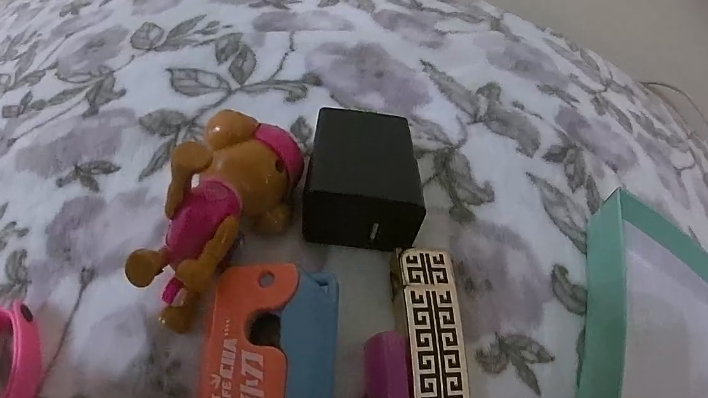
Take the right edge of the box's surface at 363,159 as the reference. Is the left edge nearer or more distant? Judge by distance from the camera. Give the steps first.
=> Normal (right, down, forward): [0.13, -0.66, -0.74]
Result: Nearer.
